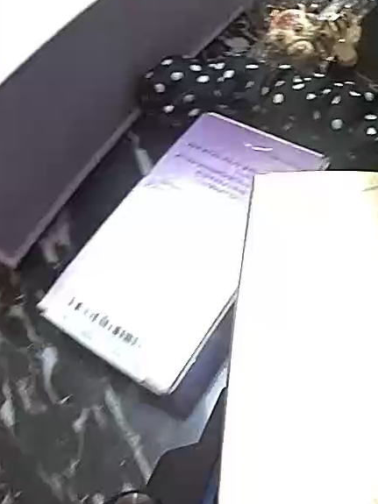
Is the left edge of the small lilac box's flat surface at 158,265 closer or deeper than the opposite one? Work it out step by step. Normal (right, down, forward): (-0.18, -0.52, -0.84)
Result: deeper
